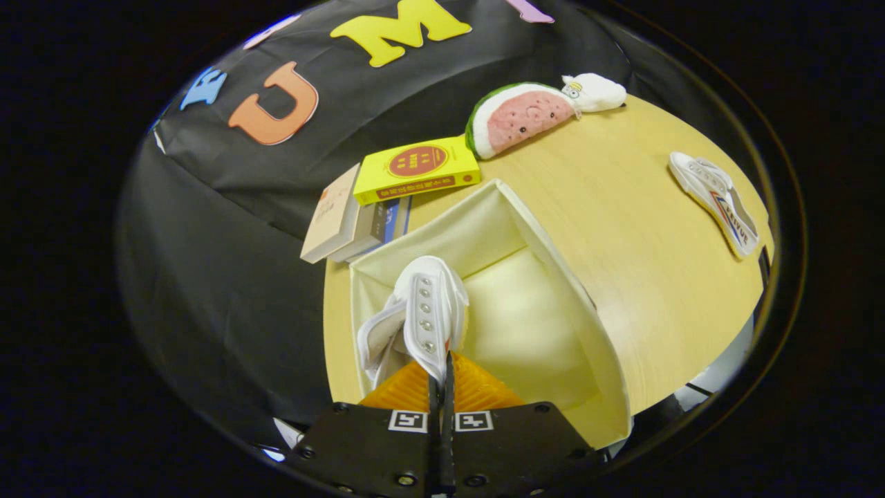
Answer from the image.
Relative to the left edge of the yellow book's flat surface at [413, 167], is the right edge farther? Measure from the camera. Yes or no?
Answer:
No
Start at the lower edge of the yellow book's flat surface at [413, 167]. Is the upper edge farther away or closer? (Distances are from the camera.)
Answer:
Farther away
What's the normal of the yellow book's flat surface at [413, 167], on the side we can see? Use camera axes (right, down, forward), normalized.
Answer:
(-0.14, -0.45, -0.88)
